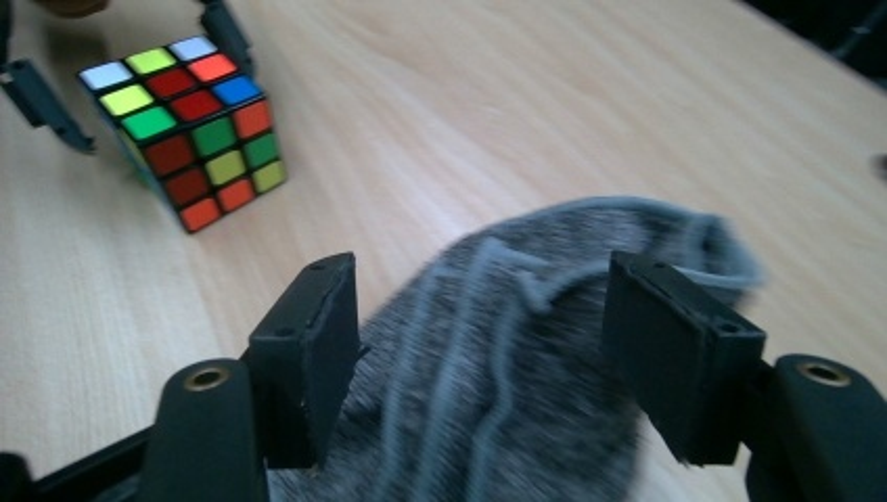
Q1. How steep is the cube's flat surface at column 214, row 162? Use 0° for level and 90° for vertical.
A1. 89 deg

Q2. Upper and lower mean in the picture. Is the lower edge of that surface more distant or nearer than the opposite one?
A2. more distant

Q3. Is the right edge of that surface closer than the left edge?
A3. no

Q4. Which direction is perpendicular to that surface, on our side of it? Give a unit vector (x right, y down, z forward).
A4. x=0.68, y=0.64, z=-0.36

